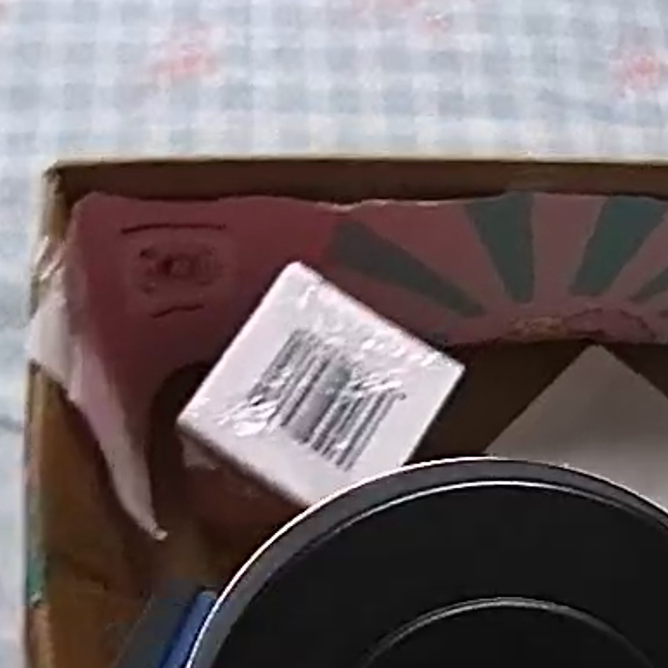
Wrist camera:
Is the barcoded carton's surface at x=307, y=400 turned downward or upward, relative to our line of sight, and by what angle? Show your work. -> Normal (right, down, forward): x=0.10, y=-0.35, z=-0.93
Result: Up by 17 degrees
